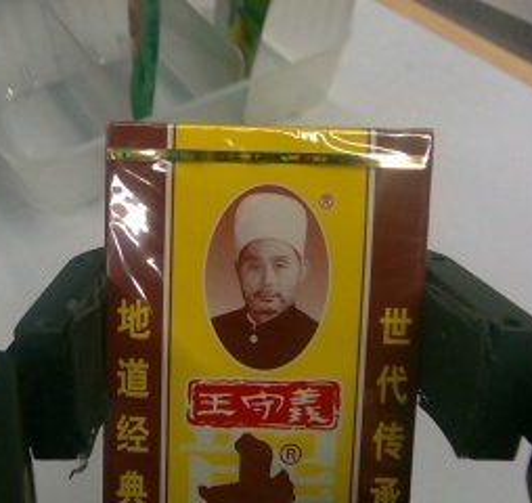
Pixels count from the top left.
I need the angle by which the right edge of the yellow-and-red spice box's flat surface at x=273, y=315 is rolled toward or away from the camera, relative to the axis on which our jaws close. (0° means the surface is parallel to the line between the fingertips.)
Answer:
Toward by 2 degrees.
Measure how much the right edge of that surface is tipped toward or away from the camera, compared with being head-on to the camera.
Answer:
Away by 6 degrees.
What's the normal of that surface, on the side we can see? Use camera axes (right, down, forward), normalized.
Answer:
x=0.09, y=0.07, z=-0.99
